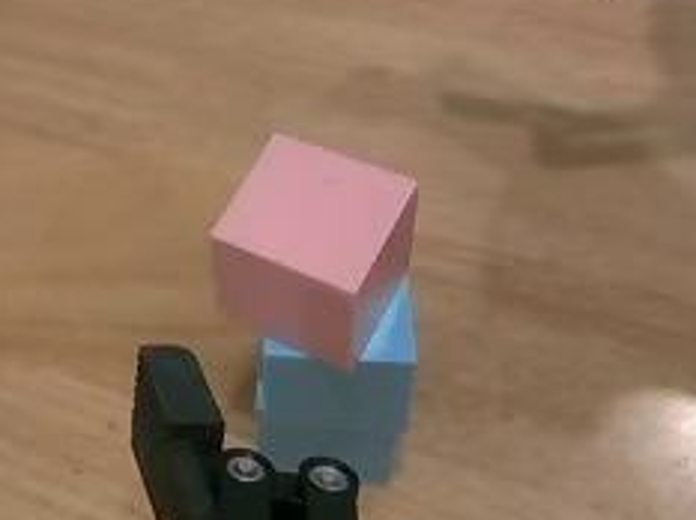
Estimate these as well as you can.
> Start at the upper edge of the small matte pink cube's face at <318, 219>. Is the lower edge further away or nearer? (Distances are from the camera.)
Nearer
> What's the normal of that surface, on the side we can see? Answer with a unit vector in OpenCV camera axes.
[0.04, -0.55, -0.83]
